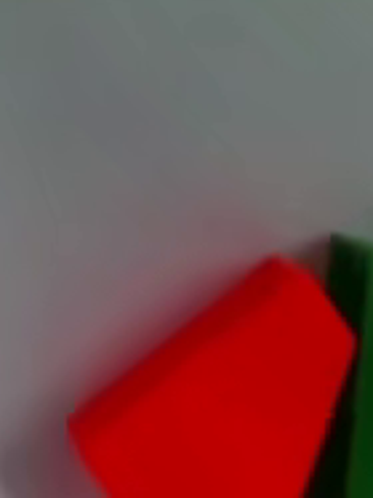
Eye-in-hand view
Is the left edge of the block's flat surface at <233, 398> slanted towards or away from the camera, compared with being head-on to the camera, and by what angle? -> 7° towards
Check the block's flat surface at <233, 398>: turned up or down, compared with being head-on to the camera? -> Down
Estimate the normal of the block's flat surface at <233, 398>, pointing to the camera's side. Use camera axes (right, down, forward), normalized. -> [0.09, 0.08, -0.99]
